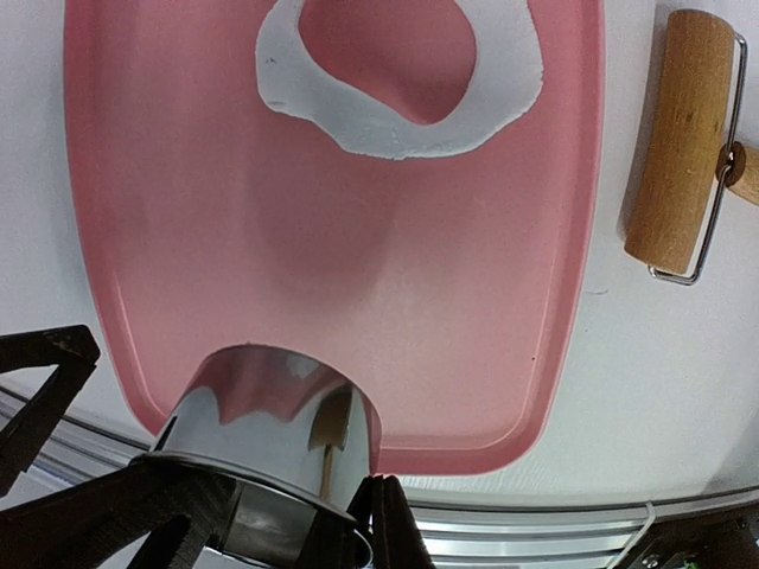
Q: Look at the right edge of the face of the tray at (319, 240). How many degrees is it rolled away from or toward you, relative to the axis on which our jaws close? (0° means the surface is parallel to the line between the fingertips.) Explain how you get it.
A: Normal (right, down, forward): [-0.05, 0.38, -0.92]
Line between the fingertips: [1.00, -0.01, 0.02]
Result: toward by 4°
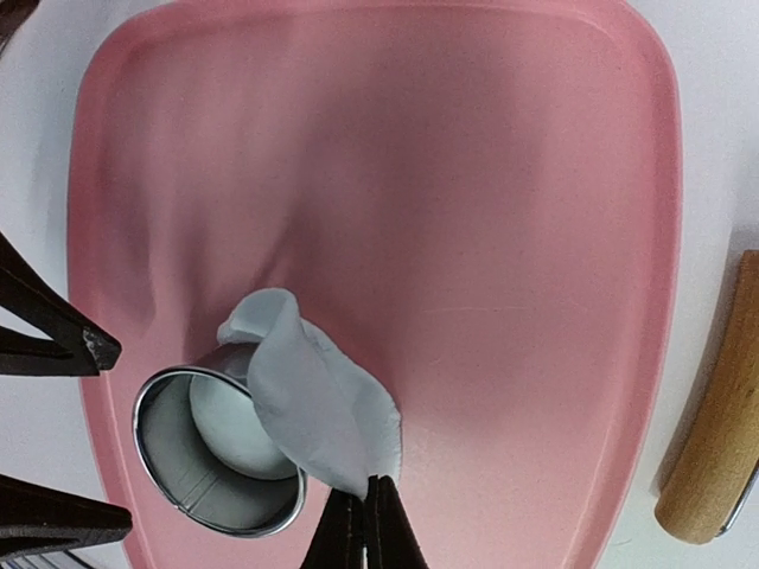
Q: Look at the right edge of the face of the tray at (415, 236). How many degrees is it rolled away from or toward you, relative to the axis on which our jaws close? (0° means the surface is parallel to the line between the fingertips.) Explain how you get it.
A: Normal (right, down, forward): [-0.15, 0.13, -0.98]
Line between the fingertips: [1.00, -0.01, 0.02]
Result: toward by 10°
